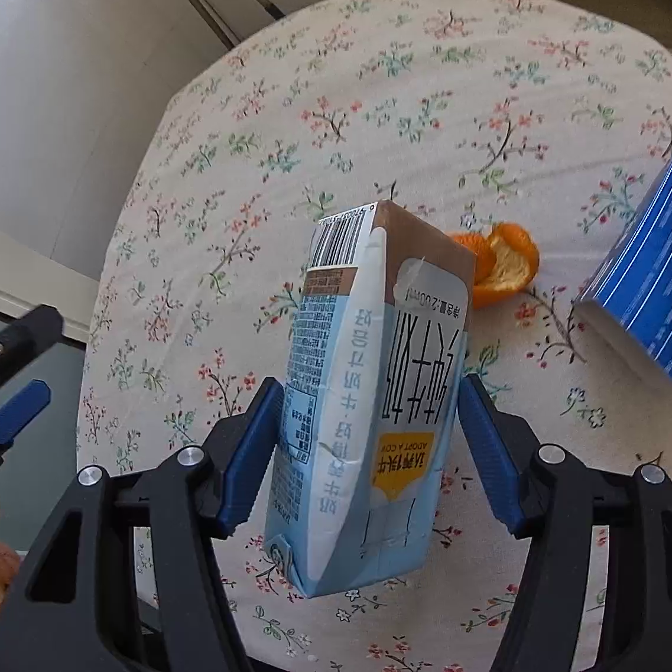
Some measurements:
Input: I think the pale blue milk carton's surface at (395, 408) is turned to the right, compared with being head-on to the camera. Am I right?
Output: Yes.
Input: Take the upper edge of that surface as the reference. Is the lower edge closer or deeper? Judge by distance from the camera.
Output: Deeper.
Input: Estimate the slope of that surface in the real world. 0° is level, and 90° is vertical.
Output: 62°.
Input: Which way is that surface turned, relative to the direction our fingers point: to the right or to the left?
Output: Right.
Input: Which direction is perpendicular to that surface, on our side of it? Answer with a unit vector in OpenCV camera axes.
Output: [0.53, 0.09, -0.85]
